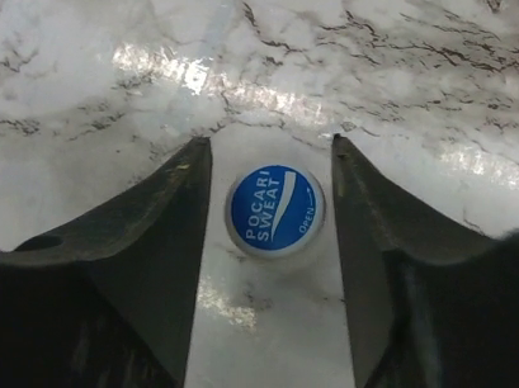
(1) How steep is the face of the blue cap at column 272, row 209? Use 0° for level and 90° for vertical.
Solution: 22°
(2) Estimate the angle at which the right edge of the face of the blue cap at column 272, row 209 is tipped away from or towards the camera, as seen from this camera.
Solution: towards the camera by 7°
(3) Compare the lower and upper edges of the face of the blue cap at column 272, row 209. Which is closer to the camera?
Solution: the upper edge
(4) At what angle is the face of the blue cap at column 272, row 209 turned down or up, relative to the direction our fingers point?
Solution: up by 39°
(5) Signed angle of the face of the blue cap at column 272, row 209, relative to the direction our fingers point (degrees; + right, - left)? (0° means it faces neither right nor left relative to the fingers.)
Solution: -6
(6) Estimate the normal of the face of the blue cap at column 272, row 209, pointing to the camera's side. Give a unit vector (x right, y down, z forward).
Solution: (-0.14, 0.40, -0.91)
